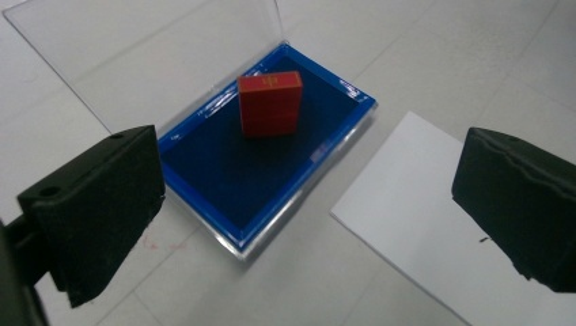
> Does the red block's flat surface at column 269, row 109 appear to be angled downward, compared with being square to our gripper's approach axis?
Yes.
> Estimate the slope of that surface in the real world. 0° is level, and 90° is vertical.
87°.
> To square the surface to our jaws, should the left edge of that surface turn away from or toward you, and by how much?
Turn it away from me by 7°.
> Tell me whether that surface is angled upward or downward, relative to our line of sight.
Down.
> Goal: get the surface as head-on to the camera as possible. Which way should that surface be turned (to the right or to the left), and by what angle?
Turn it left by 8°.
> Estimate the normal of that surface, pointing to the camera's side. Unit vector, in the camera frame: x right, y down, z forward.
x=0.13, y=0.85, z=-0.52
